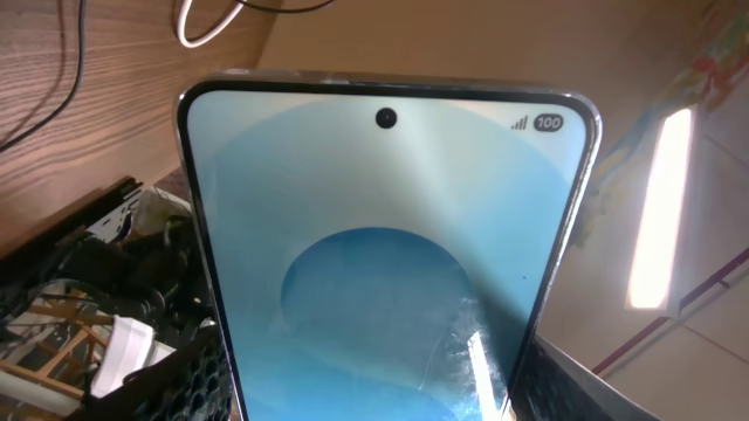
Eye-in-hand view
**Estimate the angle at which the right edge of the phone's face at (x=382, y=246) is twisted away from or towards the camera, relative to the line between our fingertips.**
towards by 1 degree

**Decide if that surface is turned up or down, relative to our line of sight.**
down

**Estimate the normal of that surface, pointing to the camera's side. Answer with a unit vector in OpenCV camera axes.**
[-0.02, 0.42, -0.91]

